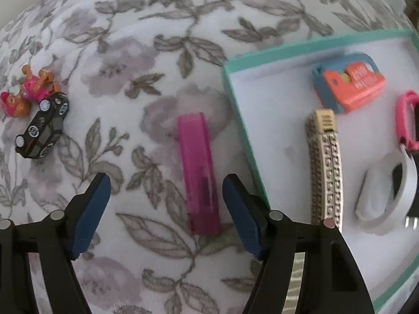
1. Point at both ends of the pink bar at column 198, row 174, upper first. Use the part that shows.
column 189, row 113 and column 206, row 236
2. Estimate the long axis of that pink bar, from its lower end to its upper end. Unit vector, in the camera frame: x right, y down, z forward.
(-0.16, -0.98, 0.13)
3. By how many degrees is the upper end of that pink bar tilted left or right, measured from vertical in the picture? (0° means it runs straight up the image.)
left by 7 deg
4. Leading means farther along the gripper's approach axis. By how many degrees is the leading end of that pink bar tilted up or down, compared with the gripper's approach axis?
up by 56 deg
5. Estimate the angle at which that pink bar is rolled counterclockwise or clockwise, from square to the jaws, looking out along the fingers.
counterclockwise by 7 deg
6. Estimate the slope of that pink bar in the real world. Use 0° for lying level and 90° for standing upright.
0 deg
